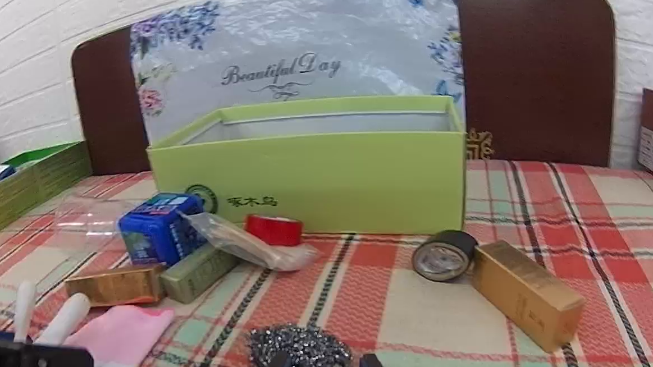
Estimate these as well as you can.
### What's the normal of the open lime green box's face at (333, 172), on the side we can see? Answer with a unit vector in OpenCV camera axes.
x=-0.21, y=0.39, z=-0.90

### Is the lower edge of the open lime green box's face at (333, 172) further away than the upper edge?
Yep

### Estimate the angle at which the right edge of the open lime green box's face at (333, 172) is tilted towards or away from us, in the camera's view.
12 degrees towards

